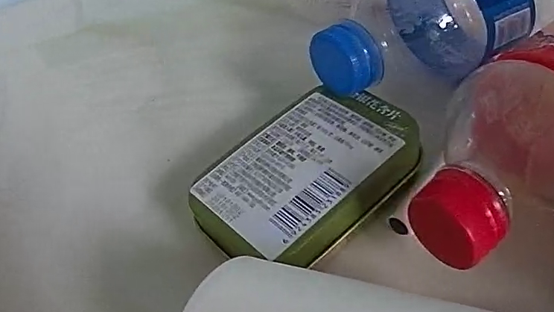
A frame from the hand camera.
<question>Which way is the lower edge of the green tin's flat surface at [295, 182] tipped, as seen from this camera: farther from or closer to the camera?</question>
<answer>Closer.</answer>
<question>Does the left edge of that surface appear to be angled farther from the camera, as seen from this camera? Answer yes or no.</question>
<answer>Yes.</answer>
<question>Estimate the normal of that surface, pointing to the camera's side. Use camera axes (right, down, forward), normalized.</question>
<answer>[-0.20, -0.64, -0.74]</answer>
